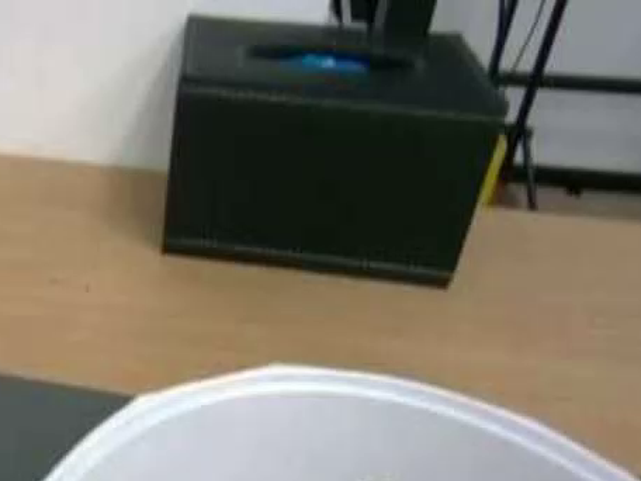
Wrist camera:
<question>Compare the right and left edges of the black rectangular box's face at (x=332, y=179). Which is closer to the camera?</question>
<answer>the left edge</answer>
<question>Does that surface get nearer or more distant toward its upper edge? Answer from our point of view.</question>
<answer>nearer</answer>
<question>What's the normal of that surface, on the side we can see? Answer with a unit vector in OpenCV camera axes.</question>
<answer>x=0.11, y=0.46, z=-0.88</answer>
